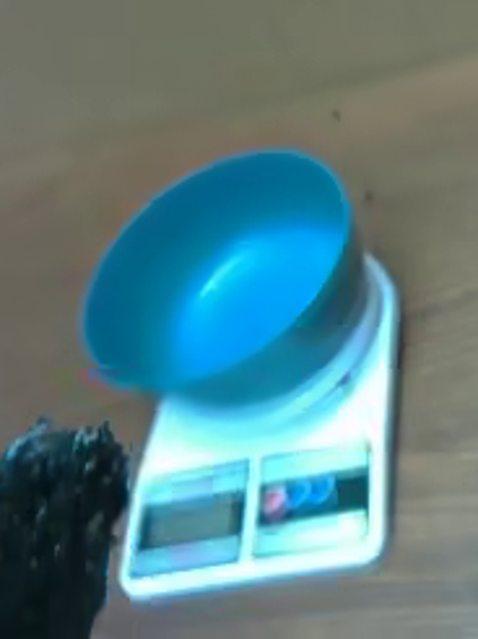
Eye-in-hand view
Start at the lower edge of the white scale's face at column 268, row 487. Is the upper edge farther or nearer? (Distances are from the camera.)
Farther.

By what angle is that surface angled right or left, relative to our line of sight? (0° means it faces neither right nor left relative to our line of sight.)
Left by 31 degrees.

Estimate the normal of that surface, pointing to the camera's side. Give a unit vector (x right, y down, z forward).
x=-0.51, y=-0.47, z=-0.72

